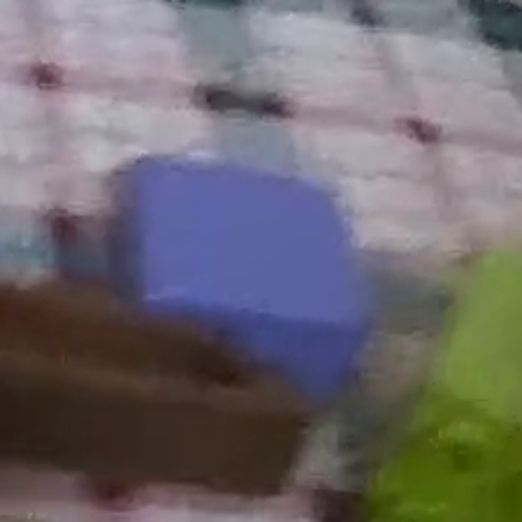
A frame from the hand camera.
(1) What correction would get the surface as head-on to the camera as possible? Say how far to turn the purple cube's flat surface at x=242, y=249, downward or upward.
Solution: Turn it 54 degrees down
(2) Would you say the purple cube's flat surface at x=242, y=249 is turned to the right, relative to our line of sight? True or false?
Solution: True
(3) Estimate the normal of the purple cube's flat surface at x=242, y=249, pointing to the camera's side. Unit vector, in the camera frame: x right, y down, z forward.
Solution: [0.27, -0.77, -0.58]
